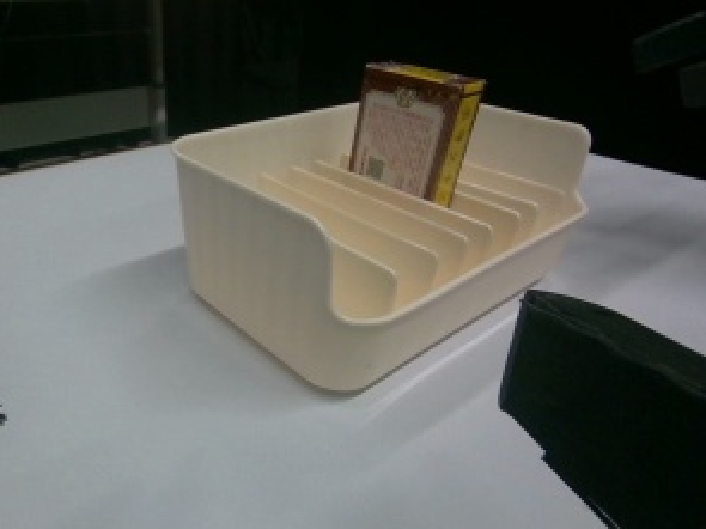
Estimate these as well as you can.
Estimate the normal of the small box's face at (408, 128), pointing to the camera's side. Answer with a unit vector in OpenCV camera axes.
(-0.61, 0.27, -0.75)

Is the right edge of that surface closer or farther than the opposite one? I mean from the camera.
Closer.

